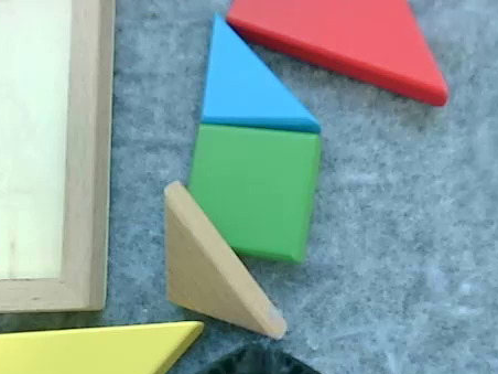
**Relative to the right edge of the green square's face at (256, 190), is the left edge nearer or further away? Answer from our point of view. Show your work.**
Normal (right, down, forward): (-0.26, -0.29, -0.92)
Result: further away

